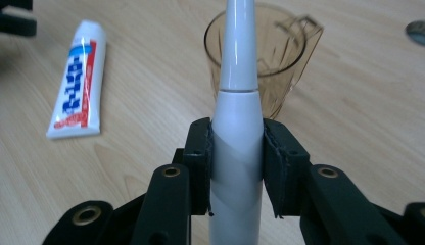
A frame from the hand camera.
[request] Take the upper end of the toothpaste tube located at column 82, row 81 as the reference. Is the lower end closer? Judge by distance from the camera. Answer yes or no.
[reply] Yes
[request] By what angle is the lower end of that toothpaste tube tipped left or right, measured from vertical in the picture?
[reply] 10° left
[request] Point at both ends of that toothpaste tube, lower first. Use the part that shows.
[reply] column 72, row 140 and column 92, row 21
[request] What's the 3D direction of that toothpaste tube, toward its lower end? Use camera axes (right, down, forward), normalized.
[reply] x=0.02, y=0.95, z=-0.30
